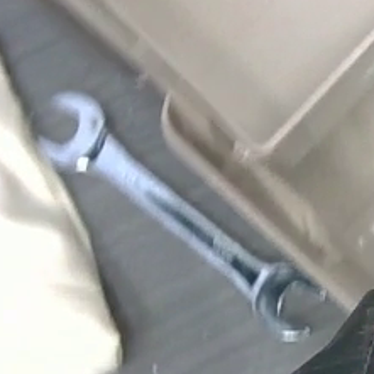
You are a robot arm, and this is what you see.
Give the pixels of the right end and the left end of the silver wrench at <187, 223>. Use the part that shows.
<315, 325> and <42, 107>
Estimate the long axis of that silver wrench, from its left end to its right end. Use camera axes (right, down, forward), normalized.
[0.71, 0.59, -0.40]
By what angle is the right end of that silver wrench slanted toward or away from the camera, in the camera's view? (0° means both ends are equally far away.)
23 degrees toward the camera
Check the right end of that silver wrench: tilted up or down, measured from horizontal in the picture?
down
